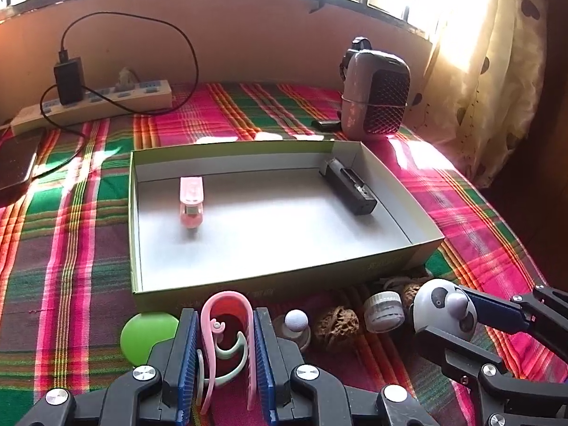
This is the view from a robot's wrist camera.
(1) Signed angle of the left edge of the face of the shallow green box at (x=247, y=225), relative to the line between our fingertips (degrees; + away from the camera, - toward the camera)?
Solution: -3
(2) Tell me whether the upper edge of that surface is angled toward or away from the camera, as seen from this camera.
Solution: away
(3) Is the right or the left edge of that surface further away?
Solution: right
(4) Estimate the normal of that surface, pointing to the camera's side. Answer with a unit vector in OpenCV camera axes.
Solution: [0.21, -0.72, -0.66]
